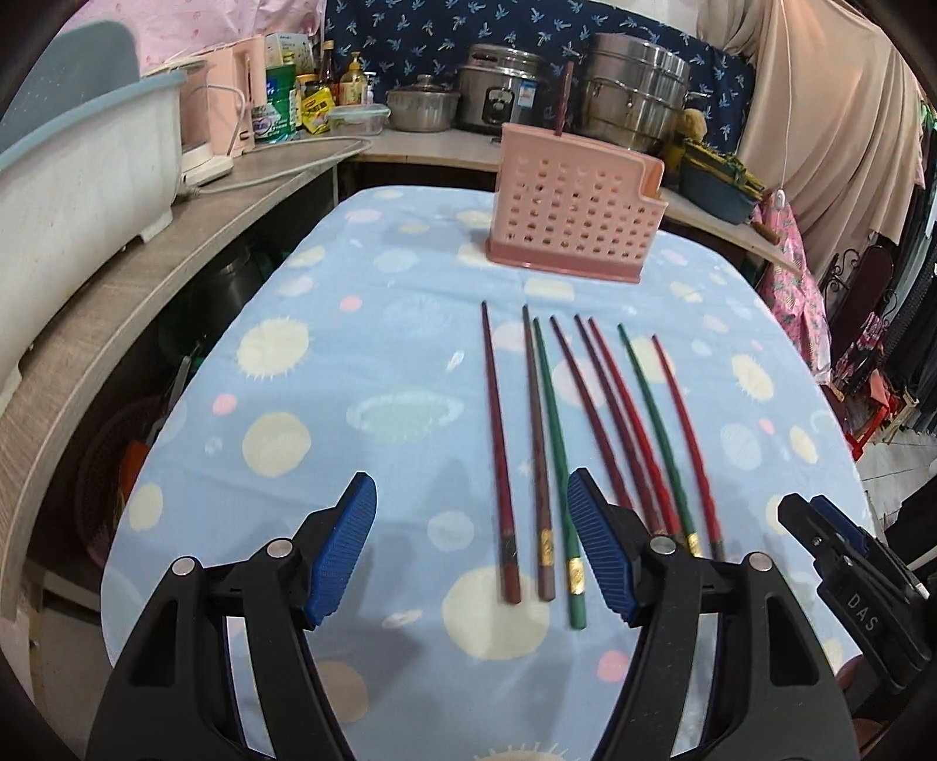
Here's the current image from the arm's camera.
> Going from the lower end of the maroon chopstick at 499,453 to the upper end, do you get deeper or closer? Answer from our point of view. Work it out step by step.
Ends: upper 483,301; lower 512,604
Axis, lower to upper (right, down, forward): (-0.04, -0.75, 0.66)
Result: Deeper.
